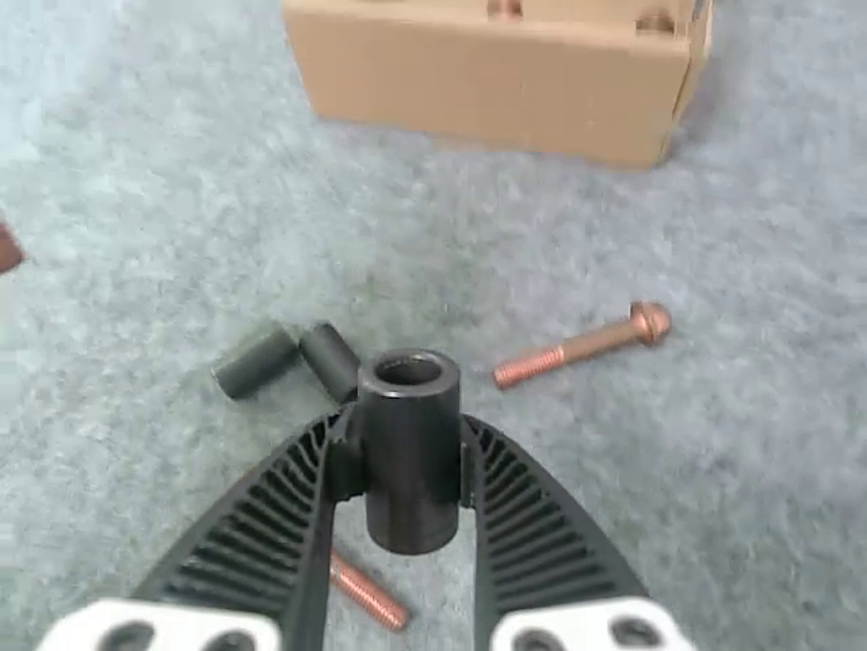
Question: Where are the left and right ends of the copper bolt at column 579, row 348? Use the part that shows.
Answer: column 494, row 377 and column 670, row 316

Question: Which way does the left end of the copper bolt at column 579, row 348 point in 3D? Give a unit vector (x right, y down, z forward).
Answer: [-0.95, 0.33, 0.00]

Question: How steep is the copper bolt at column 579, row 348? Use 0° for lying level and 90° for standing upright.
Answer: 4 degrees

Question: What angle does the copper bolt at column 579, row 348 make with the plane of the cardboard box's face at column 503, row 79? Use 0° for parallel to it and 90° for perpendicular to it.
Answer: 34 degrees

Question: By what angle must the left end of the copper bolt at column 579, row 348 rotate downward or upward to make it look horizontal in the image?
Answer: Turn it up by 19 degrees

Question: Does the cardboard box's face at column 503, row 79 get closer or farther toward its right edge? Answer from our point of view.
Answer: Closer

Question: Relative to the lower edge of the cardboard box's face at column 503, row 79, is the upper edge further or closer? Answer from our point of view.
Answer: Closer

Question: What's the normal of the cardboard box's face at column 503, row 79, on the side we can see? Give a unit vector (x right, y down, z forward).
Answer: [-0.29, 0.85, -0.43]

